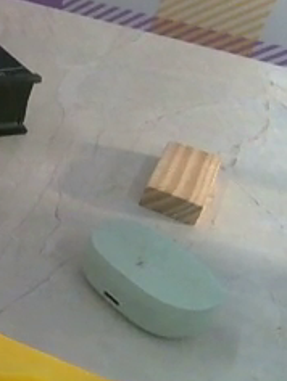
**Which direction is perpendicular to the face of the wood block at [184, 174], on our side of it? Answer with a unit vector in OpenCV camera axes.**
x=0.31, y=-0.78, z=-0.55

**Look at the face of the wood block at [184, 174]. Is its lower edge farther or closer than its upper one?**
Closer

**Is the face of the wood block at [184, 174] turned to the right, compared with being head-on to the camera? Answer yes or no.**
Yes

